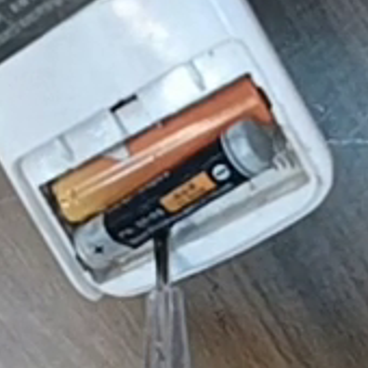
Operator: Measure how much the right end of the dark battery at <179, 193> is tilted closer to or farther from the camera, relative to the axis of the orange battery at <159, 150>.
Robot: 0 deg
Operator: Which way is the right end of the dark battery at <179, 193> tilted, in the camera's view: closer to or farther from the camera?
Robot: closer to the camera
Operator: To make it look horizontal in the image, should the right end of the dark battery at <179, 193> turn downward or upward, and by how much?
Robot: turn it downward by 32 deg
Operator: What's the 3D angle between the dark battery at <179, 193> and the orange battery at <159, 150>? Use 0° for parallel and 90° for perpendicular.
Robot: 1 deg
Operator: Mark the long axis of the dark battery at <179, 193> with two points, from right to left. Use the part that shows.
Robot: <276, 132> and <80, 253>
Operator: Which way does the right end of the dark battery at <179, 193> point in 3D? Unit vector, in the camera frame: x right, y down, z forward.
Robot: [0.80, -0.50, -0.32]
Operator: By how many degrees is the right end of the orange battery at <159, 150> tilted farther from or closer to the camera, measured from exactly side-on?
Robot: closer to the camera by 19 deg
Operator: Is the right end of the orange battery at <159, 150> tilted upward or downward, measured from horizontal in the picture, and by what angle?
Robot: upward by 32 deg
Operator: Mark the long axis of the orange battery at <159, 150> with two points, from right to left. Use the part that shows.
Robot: <258, 87> and <59, 211>
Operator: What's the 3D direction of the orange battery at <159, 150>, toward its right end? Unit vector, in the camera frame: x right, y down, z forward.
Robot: [0.81, -0.49, -0.32]
